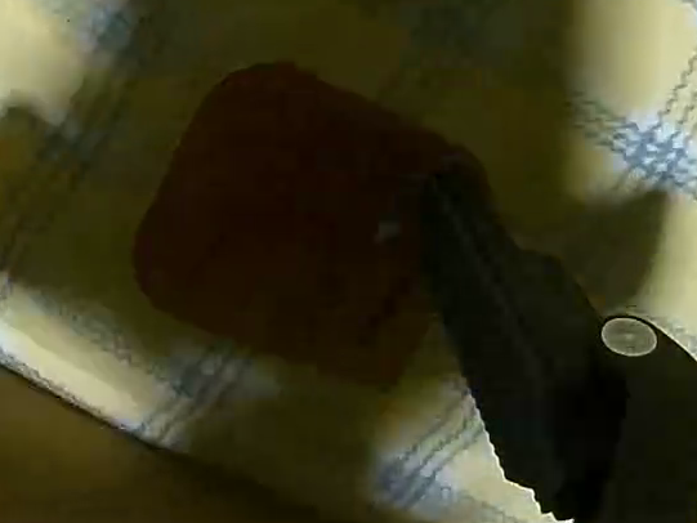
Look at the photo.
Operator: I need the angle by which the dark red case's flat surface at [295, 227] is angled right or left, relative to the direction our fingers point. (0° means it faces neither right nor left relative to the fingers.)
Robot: left by 15°
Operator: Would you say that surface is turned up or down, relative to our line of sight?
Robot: down
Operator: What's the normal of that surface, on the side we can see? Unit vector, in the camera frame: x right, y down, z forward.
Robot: [-0.04, 0.42, -0.91]
